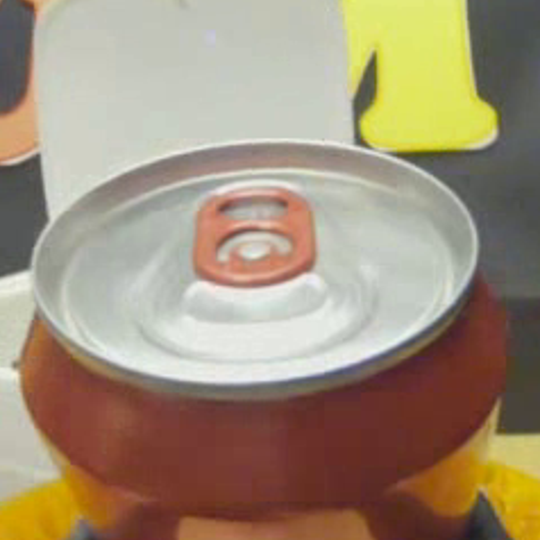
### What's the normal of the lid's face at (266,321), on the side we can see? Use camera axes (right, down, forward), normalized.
[-0.08, -0.68, -0.73]

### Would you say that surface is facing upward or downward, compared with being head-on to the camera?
Up

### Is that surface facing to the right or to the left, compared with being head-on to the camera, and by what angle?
Left by 6 deg

